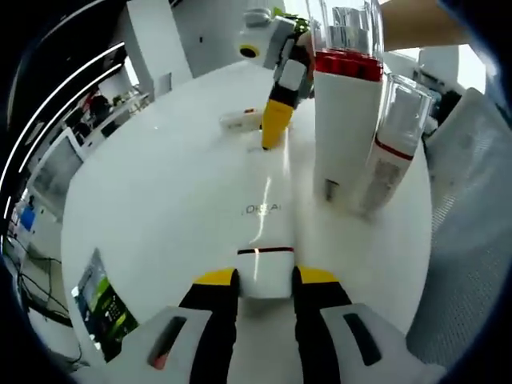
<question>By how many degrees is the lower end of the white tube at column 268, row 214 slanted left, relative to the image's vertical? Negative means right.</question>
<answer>-1</answer>
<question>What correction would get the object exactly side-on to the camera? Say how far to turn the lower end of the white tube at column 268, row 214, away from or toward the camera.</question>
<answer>turn it away from the camera by 41 deg</answer>
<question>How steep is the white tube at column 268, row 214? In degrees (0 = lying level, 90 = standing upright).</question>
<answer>1 deg</answer>
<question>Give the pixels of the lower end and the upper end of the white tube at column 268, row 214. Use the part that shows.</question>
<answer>column 268, row 298 and column 265, row 129</answer>
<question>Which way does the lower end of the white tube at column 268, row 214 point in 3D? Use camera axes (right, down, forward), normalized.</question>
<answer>(-0.02, 0.79, -0.62)</answer>
